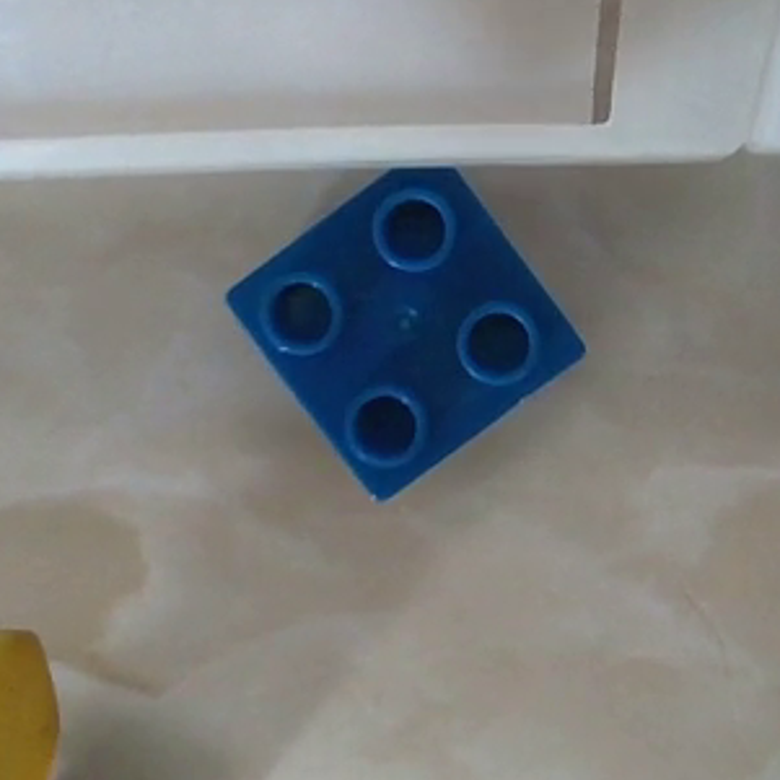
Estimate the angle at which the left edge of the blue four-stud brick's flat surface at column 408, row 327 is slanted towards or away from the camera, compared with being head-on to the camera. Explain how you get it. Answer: Normal (right, down, forward): (-0.14, 0.13, -0.98)
Result: Away by 7°
